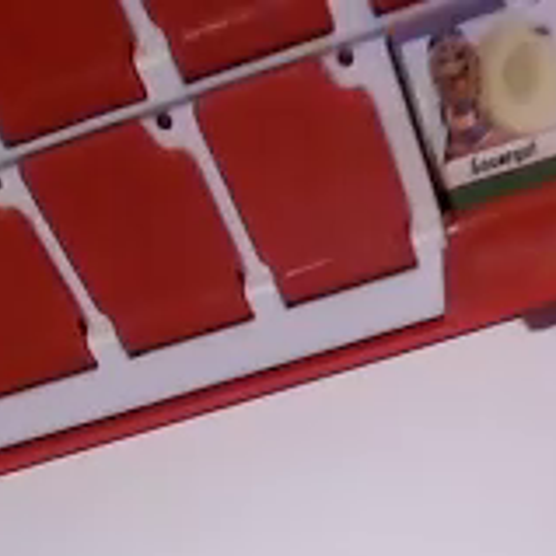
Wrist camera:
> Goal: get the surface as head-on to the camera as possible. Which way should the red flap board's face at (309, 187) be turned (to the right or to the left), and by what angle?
0 deg
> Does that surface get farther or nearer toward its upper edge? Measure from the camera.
nearer
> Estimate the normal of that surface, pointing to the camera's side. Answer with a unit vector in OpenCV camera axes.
x=-0.02, y=0.46, z=-0.89
